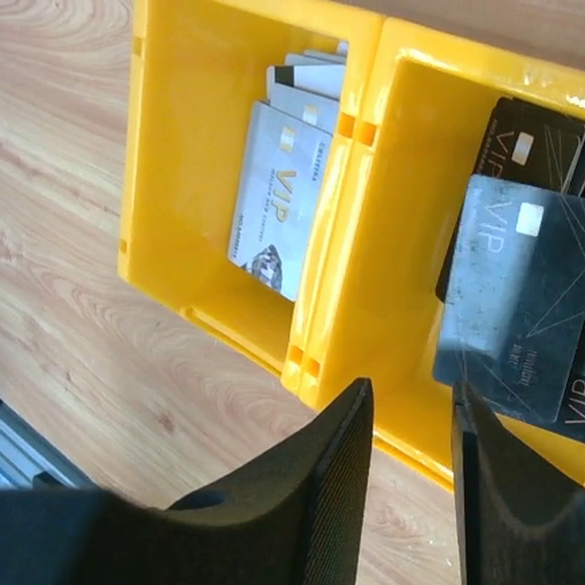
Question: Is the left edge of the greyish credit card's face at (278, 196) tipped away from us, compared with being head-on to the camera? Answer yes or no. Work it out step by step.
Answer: Normal (right, down, forward): (-0.71, 0.17, -0.69)
Result: yes

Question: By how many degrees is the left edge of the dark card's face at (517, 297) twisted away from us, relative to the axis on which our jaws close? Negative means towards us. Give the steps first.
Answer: Normal (right, down, forward): (-0.49, 0.30, -0.82)
Line between the fingertips: (0.97, 0.00, -0.24)
Result: 16

